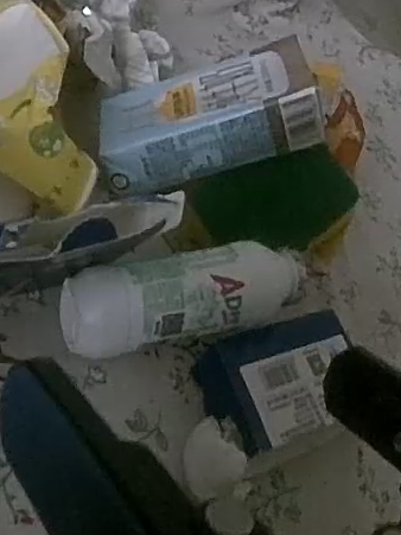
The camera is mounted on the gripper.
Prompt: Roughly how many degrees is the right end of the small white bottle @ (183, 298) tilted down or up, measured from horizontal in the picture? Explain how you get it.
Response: Ends: right (303, 272); left (60, 319)
Result: up by 11 deg

